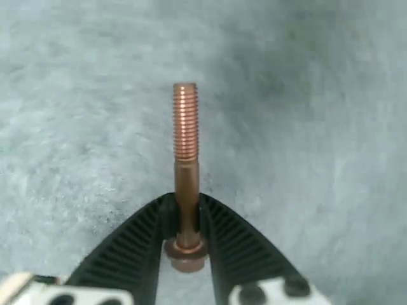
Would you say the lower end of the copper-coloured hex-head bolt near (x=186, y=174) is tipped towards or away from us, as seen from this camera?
away
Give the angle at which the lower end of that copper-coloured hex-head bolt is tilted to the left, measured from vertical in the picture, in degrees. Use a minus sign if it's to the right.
-1
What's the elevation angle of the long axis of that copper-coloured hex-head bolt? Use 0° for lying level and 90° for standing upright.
3°
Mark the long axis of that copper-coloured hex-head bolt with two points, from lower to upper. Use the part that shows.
(x=188, y=271) and (x=185, y=82)
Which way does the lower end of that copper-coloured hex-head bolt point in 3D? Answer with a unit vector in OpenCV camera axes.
x=-0.01, y=0.94, z=0.35
